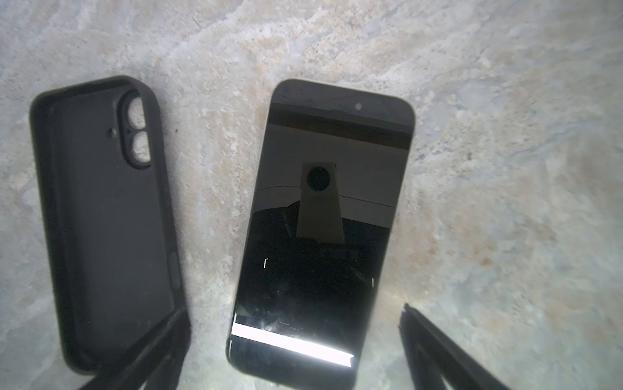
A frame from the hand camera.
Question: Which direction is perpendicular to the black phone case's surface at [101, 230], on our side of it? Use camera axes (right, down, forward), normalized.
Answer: [-0.06, 0.02, -1.00]

